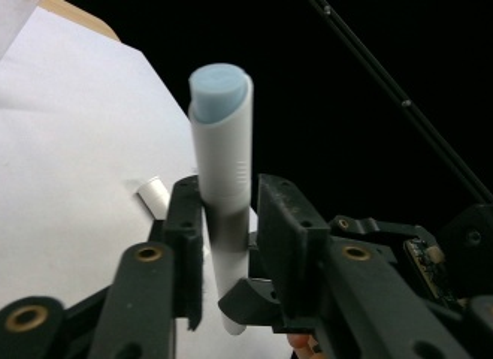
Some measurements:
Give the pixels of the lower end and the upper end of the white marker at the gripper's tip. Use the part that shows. (233, 296) and (219, 63)
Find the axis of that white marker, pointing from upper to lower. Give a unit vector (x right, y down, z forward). x=0.01, y=0.79, z=0.61
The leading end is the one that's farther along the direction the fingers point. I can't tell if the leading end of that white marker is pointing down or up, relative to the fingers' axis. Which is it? down
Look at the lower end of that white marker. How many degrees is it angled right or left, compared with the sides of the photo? right by 4 degrees
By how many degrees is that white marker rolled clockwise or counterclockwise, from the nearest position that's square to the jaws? counterclockwise by 6 degrees
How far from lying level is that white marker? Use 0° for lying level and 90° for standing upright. 39 degrees
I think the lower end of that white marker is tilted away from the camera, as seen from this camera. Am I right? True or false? true
